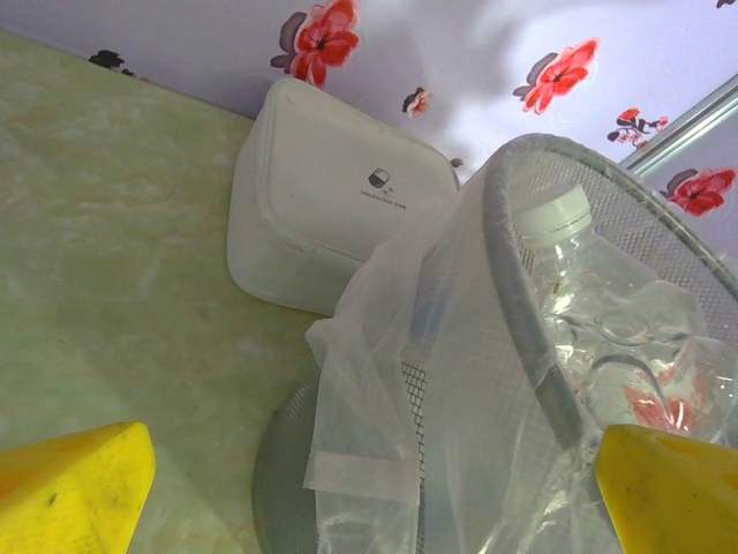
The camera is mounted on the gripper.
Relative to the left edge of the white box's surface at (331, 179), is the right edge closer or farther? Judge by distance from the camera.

Farther

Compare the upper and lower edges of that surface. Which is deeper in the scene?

Upper

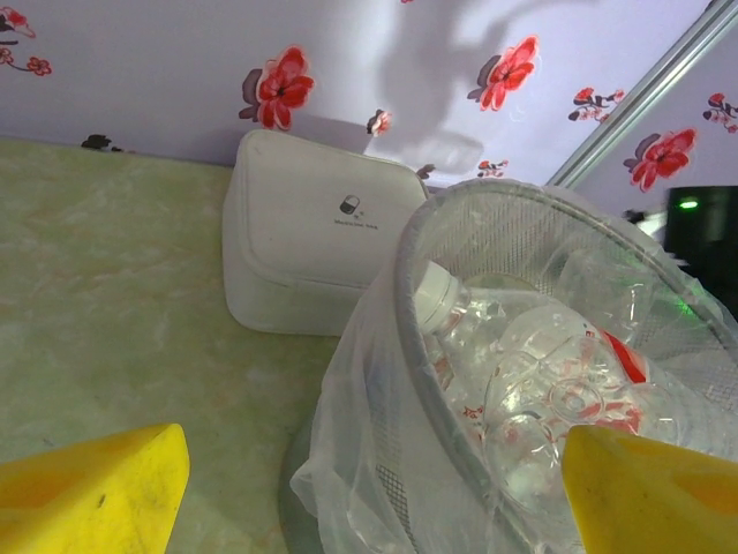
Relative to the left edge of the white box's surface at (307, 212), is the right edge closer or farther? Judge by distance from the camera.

Farther

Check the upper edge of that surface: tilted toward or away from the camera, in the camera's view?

Away

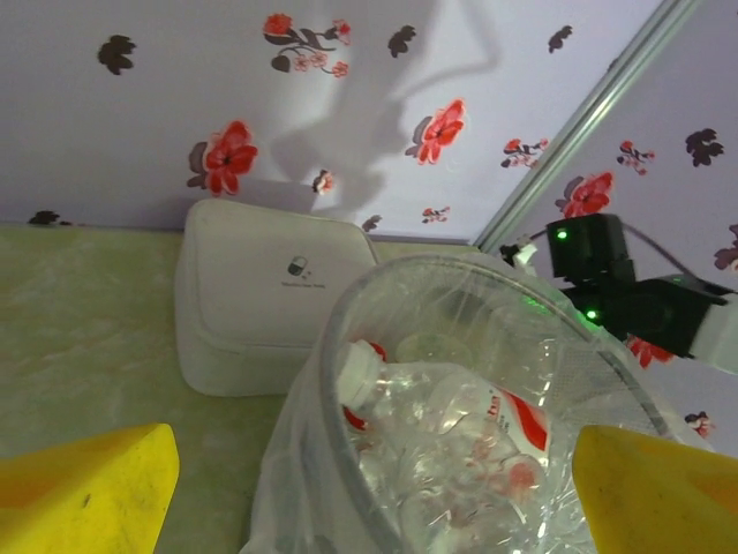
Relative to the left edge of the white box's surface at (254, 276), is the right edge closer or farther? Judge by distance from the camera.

Farther

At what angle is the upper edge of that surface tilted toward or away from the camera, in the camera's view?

43° away

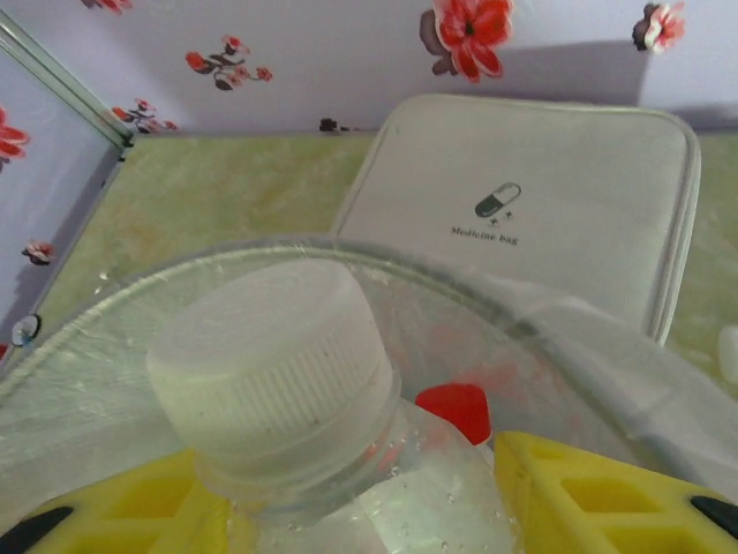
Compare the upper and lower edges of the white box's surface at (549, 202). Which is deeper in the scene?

Upper

